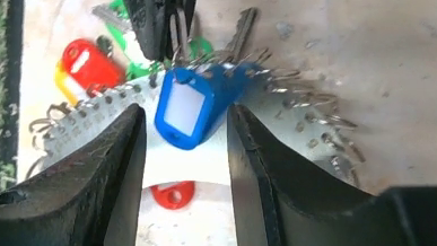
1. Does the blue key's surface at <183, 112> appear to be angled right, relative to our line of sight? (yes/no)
No
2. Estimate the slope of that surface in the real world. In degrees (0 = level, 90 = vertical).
40 degrees
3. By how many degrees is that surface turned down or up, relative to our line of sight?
Down by 44 degrees
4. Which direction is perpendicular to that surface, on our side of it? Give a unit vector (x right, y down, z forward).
(-0.24, 0.68, -0.69)
